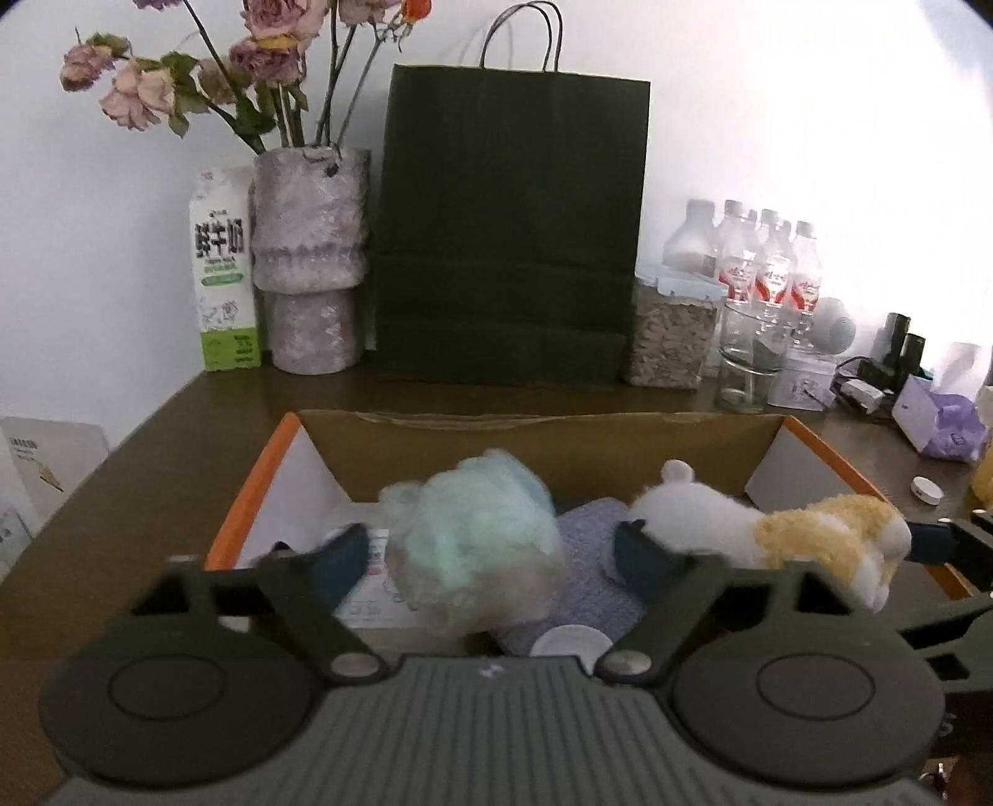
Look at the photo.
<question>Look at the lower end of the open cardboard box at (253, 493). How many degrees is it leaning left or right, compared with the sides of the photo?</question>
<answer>26° left</answer>
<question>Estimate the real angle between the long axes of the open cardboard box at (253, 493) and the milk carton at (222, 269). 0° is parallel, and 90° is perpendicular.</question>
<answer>88°</answer>
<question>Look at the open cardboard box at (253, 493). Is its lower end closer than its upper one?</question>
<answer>yes</answer>
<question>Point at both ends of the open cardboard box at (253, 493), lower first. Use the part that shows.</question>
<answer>(215, 574) and (295, 412)</answer>
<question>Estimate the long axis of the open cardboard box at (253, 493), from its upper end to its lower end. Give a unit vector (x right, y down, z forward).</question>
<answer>x=0.11, y=0.44, z=-0.89</answer>
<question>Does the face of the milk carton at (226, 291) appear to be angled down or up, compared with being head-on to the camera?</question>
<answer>down</answer>
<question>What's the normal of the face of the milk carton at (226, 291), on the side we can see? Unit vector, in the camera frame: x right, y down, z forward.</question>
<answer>x=0.28, y=0.41, z=-0.87</answer>
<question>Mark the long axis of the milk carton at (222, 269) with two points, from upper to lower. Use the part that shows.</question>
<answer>(219, 167) and (234, 371)</answer>
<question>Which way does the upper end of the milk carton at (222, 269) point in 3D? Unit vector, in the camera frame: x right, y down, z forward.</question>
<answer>x=0.04, y=-0.91, z=-0.41</answer>
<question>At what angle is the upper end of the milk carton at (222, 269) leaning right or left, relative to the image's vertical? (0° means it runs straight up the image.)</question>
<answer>4° left</answer>
